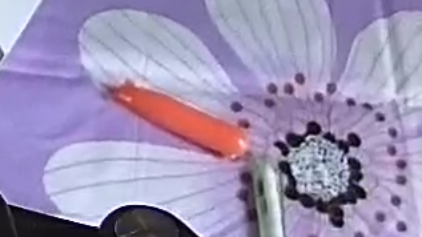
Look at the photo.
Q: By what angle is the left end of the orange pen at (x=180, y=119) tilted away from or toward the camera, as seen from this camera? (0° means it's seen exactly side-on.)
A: 2° toward the camera.
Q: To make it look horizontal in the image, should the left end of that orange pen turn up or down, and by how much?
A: Turn it 25° down.
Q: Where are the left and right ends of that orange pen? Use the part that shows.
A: (x=111, y=87) and (x=248, y=151)
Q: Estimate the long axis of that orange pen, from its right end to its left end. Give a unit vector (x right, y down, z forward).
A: (-0.90, -0.43, -0.07)
